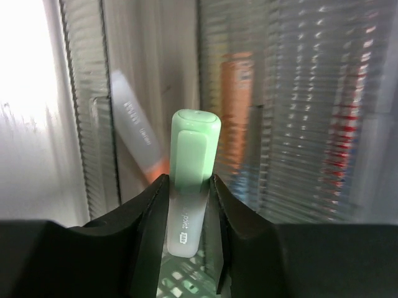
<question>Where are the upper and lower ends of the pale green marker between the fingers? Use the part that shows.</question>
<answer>(197, 110) and (180, 256)</answer>
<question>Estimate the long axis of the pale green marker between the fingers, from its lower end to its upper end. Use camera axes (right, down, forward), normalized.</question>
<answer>x=0.12, y=-0.86, z=-0.50</answer>
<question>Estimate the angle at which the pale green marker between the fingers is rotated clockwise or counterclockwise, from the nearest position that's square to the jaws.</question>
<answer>7° clockwise</answer>
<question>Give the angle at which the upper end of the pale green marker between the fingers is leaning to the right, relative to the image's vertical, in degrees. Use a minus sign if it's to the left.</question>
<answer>7</answer>
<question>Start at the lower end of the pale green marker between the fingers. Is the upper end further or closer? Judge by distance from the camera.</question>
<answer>closer</answer>
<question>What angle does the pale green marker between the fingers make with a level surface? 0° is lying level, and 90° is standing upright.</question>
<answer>14°</answer>
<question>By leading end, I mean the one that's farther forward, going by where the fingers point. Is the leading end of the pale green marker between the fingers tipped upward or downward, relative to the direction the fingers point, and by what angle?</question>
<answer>70° upward</answer>
